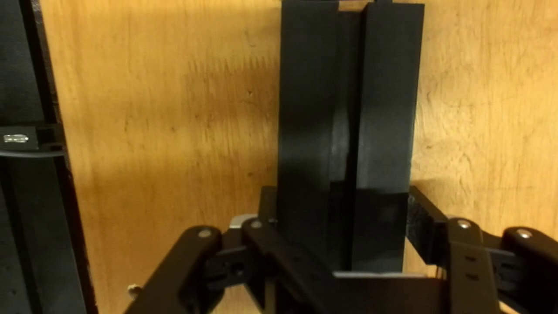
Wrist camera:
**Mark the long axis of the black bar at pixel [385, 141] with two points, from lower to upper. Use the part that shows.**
[375, 273] and [396, 1]

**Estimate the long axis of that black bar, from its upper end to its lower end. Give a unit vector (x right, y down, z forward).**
x=-0.02, y=0.99, z=0.16

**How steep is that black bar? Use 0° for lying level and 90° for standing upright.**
1 deg.

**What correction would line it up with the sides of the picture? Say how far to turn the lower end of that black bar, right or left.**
Turn it right by 4 deg.

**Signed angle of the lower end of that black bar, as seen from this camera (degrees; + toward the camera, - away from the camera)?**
-6

